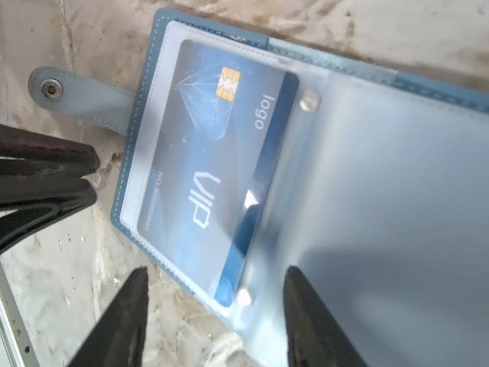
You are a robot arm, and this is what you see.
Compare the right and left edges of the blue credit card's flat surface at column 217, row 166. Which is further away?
Left
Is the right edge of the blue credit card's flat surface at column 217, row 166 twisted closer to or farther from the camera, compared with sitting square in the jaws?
Closer
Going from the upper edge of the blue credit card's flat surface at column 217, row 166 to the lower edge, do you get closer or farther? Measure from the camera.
Farther
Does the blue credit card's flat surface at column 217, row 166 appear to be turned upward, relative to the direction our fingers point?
Yes
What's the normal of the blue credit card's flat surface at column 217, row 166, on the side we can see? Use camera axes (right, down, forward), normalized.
[-0.48, 0.18, -0.86]
